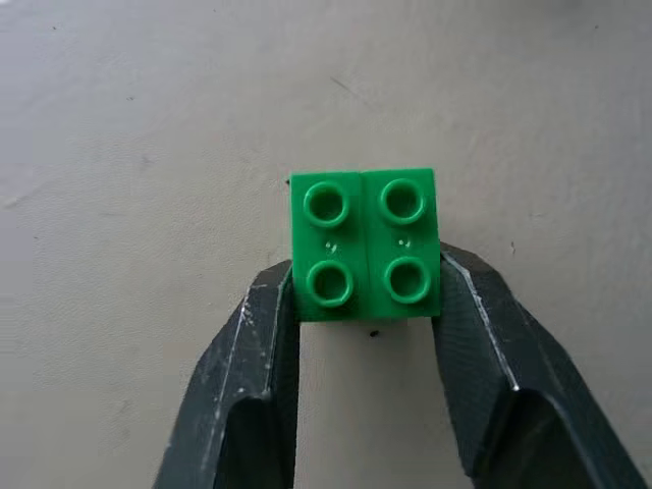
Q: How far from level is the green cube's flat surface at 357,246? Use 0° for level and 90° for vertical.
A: 16°.
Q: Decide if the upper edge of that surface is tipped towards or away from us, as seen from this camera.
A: Away.
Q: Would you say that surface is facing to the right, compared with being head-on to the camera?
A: No.
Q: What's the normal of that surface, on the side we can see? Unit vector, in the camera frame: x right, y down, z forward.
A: (-0.21, -0.17, -0.96)
